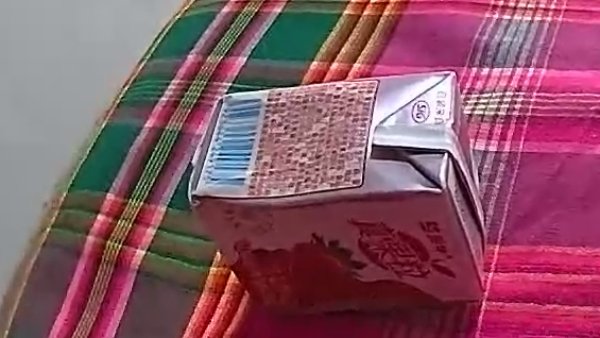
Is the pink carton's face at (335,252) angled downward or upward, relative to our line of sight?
down

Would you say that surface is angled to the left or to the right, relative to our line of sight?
left

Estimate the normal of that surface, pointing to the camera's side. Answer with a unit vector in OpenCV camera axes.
x=-0.24, y=0.76, z=-0.60

